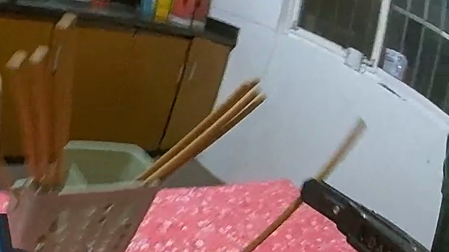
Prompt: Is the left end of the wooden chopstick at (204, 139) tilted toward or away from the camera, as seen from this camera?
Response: Away

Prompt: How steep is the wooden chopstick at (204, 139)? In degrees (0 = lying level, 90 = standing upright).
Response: 63°

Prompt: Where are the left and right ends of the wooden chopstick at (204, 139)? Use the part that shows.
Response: (147, 184) and (258, 90)

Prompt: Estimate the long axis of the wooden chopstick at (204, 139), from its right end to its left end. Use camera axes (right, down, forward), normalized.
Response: [-0.77, 0.61, 0.17]

